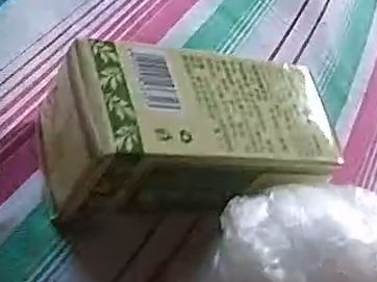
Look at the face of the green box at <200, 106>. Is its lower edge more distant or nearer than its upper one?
nearer
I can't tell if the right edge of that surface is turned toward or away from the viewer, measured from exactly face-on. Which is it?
away
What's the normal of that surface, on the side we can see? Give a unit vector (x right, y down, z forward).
[0.48, -0.54, -0.69]
